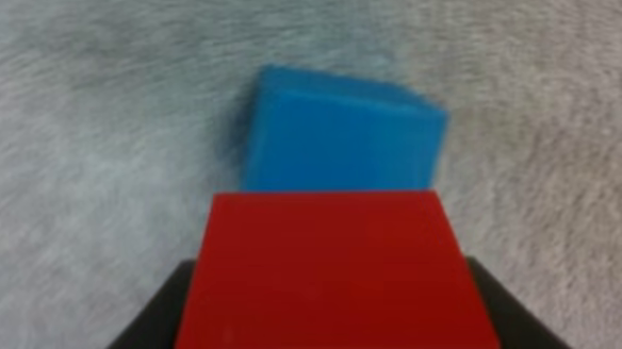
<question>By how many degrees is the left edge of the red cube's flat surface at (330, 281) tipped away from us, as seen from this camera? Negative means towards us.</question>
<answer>-2</answer>
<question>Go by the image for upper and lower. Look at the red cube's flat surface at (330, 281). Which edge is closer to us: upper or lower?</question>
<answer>The lower edge</answer>
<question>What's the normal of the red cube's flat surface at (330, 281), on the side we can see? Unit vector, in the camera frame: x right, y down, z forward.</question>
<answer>[0.00, -0.86, -0.51]</answer>
